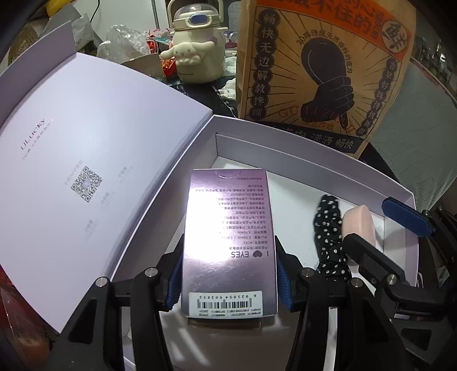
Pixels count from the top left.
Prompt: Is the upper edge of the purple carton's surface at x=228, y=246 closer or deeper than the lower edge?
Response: deeper

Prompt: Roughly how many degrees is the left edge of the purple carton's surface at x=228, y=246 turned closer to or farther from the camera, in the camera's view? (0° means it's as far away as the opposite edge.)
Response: 0°

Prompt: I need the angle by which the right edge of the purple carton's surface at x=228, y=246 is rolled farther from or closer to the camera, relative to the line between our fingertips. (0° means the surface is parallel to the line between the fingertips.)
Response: closer by 1°

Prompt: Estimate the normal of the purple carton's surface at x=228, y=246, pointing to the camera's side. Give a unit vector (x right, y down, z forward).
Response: (0.00, -0.50, -0.86)

